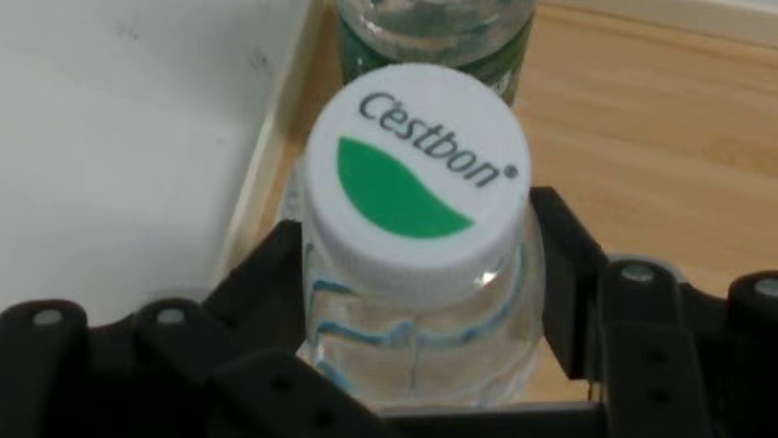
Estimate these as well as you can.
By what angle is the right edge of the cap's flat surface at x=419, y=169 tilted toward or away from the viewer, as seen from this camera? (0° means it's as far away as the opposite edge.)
0°
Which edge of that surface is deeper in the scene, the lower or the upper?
the upper edge
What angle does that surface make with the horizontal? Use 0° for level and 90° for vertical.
13°
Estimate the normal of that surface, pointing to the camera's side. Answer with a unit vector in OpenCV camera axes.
[-0.02, -0.52, -0.85]
